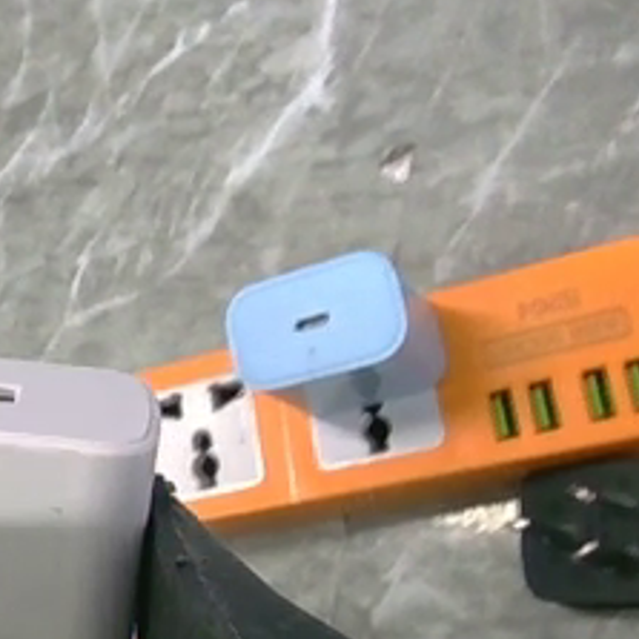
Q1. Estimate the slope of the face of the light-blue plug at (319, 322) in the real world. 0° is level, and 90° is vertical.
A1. 2°

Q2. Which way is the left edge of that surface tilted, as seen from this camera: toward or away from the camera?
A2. away from the camera

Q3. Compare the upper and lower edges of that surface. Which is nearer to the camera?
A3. the lower edge

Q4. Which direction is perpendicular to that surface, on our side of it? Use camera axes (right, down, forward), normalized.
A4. [-0.32, -0.24, -0.92]

